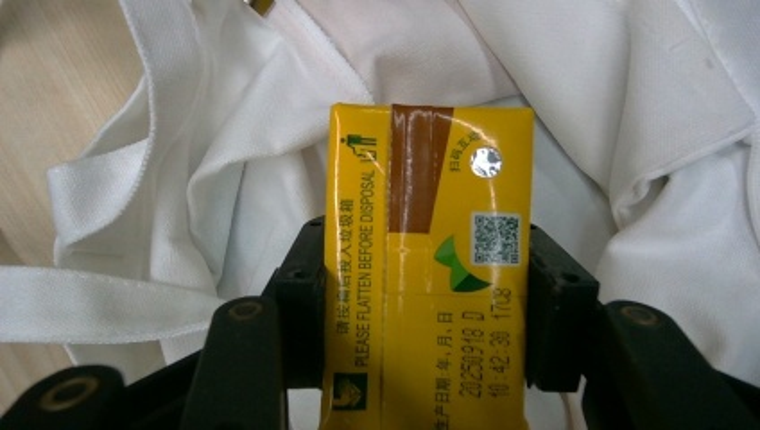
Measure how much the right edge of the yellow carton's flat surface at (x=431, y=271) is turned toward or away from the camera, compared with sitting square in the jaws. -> 2° toward the camera
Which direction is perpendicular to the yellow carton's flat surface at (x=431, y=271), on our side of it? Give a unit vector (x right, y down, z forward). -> (-0.03, 0.02, -1.00)
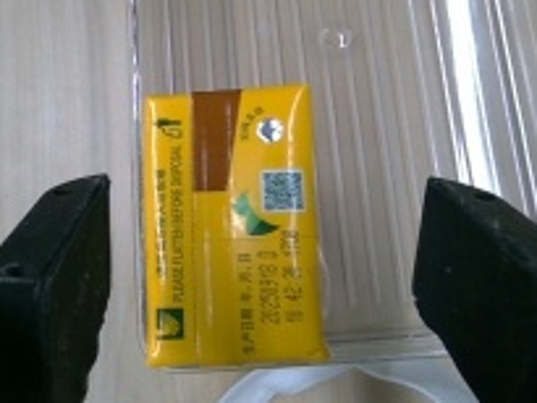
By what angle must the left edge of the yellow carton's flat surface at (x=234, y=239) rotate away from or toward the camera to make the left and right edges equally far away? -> turn it 3° toward the camera
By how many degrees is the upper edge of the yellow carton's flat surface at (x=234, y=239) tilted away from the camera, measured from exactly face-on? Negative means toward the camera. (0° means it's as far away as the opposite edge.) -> 5
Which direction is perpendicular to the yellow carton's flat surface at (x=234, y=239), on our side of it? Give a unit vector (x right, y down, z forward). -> (0.00, -0.15, -0.99)
